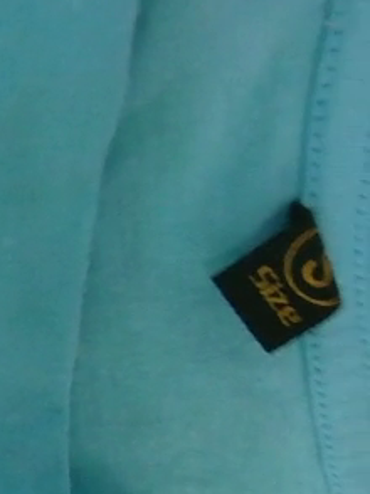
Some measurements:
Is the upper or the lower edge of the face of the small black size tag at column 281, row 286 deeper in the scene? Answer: Lower
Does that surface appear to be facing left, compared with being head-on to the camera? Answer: No
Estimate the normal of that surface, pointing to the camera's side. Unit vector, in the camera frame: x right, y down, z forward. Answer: (0.18, 0.19, -0.97)
